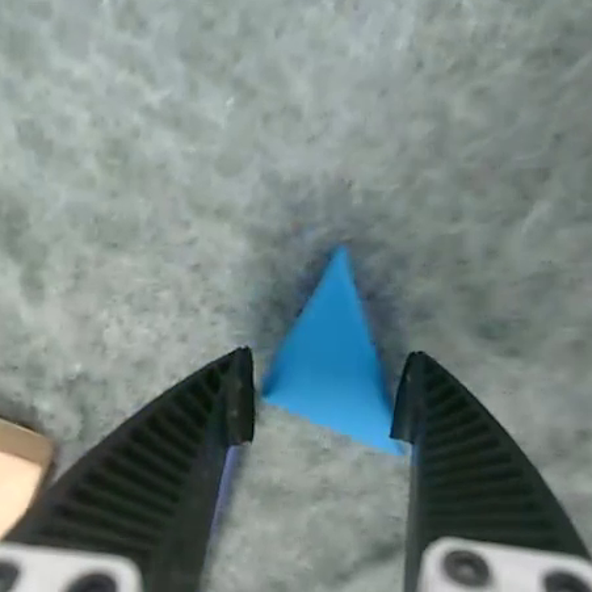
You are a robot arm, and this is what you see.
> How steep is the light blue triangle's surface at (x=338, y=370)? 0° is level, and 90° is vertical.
3°
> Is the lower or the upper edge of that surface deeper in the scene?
lower
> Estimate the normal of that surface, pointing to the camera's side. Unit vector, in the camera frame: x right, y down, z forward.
(-0.03, 0.32, -0.95)
